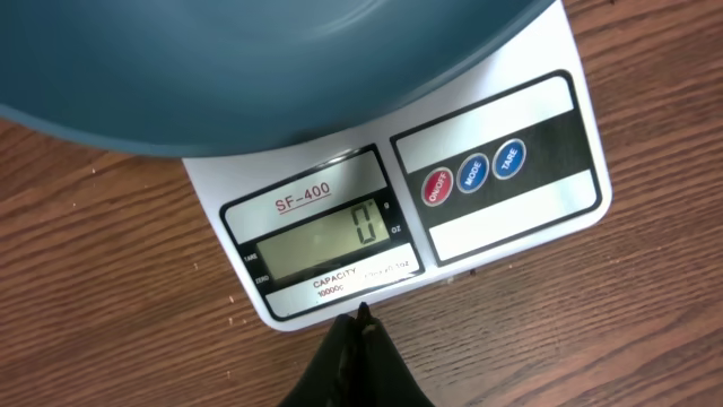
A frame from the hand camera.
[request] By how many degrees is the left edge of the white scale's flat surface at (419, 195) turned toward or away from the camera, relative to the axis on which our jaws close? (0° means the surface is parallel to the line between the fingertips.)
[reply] 1° away from the camera
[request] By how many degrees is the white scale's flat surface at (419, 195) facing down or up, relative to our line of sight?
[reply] 12° down
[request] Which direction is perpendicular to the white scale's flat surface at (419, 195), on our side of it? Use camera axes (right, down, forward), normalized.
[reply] (-0.03, 0.23, -0.97)
